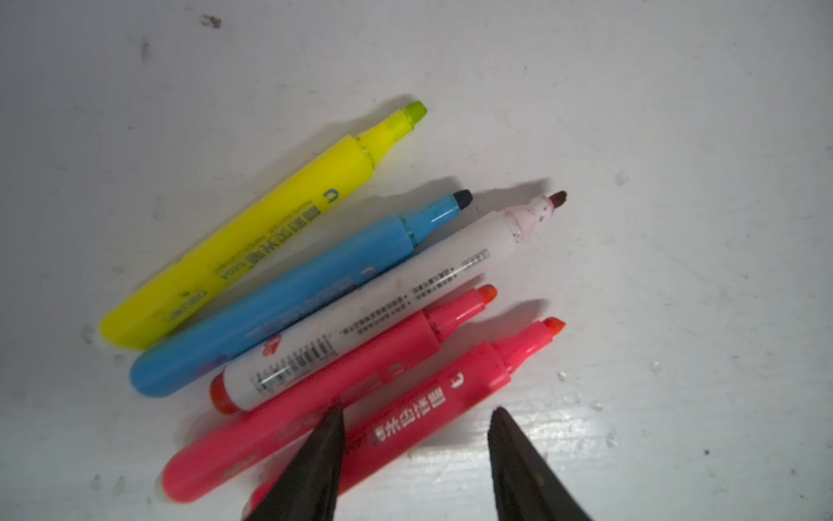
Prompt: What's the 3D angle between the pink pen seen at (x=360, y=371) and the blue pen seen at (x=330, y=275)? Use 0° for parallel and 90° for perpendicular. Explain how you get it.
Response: Ends: right (x=495, y=288); left (x=163, y=492)
Axis, left to right (right, down, forward): x=0.87, y=-0.49, z=0.06
Other ends: right (x=471, y=194); left (x=134, y=388)
Other axis, left to right: x=0.88, y=-0.48, z=0.04
Result: 1°

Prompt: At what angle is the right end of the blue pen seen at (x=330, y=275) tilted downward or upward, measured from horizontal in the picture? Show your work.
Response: Ends: right (x=471, y=194); left (x=134, y=388)
Result: 30° up

